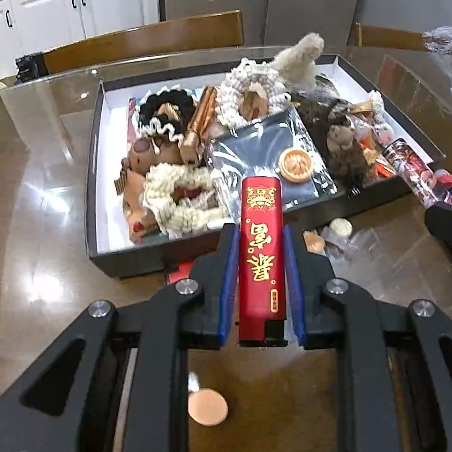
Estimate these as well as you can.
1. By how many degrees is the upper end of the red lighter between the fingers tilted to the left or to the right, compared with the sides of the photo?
1 degree left
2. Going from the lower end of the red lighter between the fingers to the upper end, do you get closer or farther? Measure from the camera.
farther
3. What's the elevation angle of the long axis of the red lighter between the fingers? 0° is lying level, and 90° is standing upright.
7 degrees
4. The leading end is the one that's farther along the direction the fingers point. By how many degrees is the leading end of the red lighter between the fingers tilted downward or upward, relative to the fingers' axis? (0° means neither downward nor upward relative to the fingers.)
38 degrees up
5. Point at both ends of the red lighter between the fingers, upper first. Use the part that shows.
(x=260, y=177) and (x=262, y=346)
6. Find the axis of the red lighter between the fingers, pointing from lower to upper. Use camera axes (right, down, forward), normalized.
(0.05, -0.92, 0.38)
